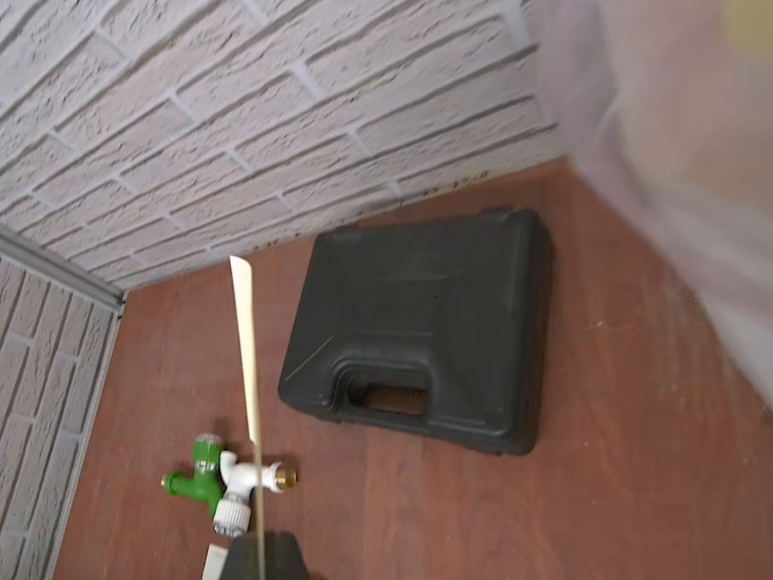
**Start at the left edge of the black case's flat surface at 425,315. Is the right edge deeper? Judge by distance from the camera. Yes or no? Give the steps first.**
Normal (right, down, forward): (-0.49, -0.37, -0.79)
Result: No.

